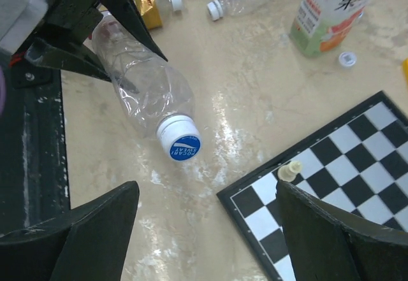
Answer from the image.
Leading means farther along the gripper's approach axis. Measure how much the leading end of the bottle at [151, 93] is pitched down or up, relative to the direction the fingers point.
up by 9°

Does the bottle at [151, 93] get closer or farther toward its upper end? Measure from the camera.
farther

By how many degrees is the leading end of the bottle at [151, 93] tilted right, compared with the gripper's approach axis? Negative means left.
-32

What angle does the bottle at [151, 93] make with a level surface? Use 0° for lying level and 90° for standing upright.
12°

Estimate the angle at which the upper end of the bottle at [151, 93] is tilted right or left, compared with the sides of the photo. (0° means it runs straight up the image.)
left by 35°

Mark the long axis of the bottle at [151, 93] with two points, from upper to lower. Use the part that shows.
[100, 20] and [194, 155]

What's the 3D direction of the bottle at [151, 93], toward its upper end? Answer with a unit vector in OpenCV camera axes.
x=-0.52, y=-0.70, z=0.49

